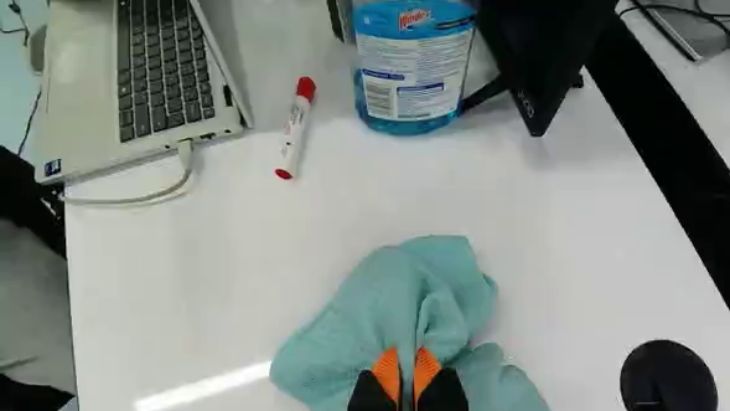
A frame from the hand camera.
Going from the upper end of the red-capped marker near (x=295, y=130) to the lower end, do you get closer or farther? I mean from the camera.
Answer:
Closer
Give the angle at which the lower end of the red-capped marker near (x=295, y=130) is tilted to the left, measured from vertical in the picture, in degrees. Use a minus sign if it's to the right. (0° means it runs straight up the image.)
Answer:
13
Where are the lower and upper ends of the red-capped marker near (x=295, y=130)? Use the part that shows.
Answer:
(x=284, y=178) and (x=308, y=77)
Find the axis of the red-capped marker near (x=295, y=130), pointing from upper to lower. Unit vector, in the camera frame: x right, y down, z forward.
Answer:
x=-0.16, y=0.85, z=-0.50
